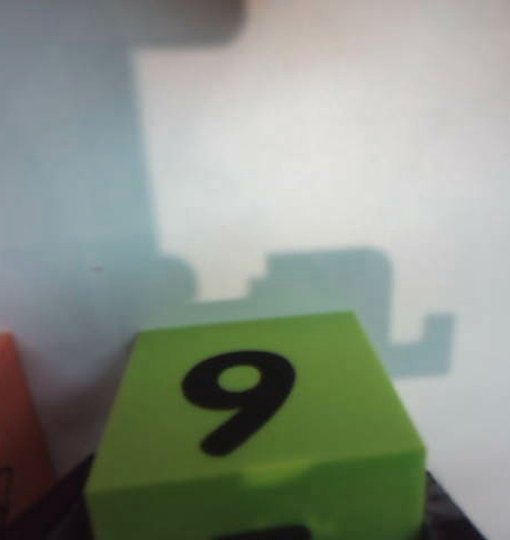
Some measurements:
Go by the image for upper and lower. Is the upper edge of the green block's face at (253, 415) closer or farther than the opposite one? farther
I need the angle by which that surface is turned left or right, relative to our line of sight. left by 7°
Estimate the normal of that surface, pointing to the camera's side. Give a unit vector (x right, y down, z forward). x=-0.06, y=-0.94, z=-0.35
